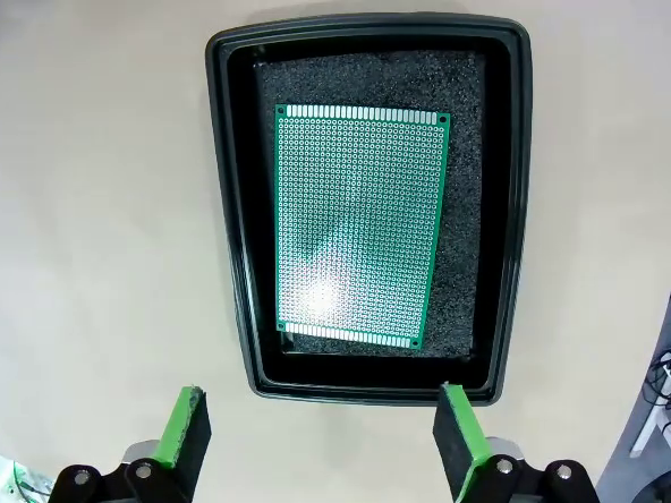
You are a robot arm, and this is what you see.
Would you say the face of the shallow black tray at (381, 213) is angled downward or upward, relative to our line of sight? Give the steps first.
Normal (right, down, forward): x=-0.13, y=0.30, z=-0.94
Result: downward
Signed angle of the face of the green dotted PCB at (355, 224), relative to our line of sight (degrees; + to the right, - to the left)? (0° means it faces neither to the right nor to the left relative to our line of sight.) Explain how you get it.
Normal (right, down, forward): x=-0.14, y=0.31, z=-0.94
Result: -5
